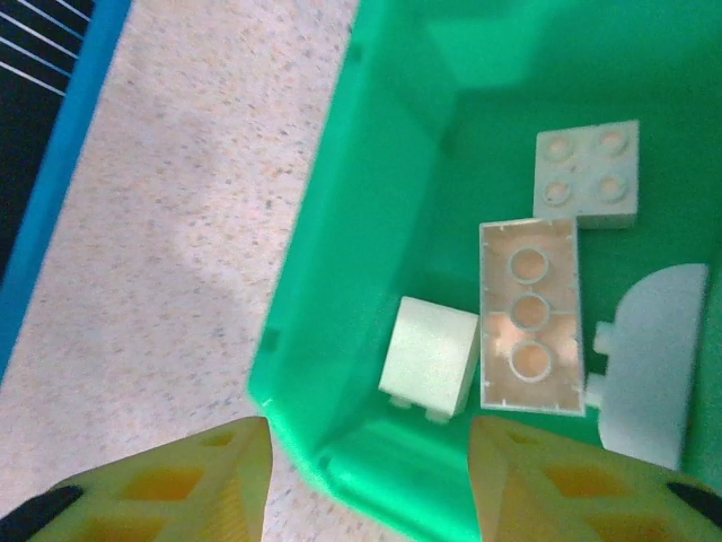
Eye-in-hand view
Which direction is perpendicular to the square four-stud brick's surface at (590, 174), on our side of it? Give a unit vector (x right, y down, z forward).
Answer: [-0.48, -0.23, -0.84]
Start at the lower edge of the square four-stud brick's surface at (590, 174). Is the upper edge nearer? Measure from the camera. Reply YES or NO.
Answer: NO
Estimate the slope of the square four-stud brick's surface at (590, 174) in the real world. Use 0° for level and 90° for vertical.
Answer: 3°
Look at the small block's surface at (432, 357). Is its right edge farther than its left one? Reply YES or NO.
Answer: NO
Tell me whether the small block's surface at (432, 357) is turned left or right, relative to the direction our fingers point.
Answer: left
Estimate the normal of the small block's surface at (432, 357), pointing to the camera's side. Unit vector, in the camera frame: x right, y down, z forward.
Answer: [-0.46, -0.15, -0.88]
